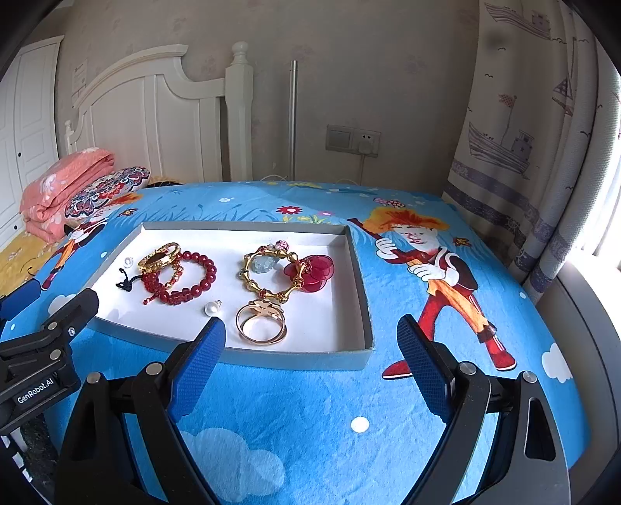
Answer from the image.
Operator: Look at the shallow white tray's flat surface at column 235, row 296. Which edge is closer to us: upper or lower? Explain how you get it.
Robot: Normal (right, down, forward): (0.04, -0.79, -0.61)
Result: lower
